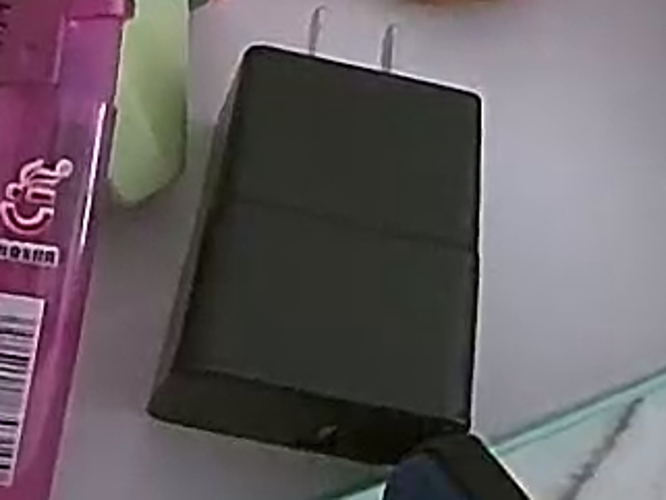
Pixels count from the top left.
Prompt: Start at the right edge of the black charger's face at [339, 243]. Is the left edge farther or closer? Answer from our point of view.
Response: closer

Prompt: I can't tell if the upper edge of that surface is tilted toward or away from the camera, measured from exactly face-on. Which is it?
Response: away

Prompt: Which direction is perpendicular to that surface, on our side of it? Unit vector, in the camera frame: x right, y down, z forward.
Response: [0.26, -0.36, -0.90]

